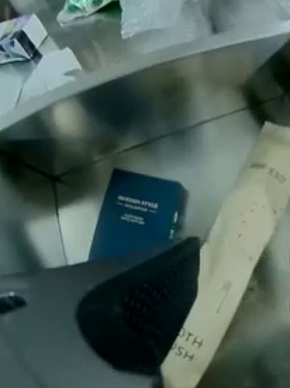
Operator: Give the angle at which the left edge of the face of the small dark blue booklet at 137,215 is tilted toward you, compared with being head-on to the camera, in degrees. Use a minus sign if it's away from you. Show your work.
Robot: Normal (right, down, forward): [-0.31, -0.20, -0.93]
Result: -20
